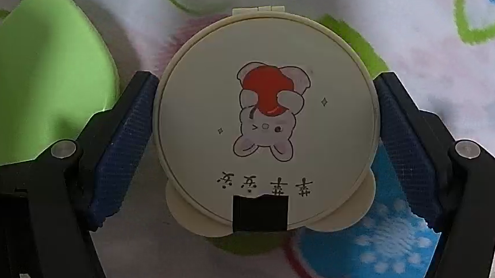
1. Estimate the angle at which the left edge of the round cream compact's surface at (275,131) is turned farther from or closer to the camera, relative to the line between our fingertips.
farther from the camera by 2°
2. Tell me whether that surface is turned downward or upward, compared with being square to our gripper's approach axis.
upward
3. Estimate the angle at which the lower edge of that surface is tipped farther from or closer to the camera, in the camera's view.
farther from the camera by 6°
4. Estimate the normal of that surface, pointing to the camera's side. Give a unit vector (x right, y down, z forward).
(-0.08, 0.13, -0.99)
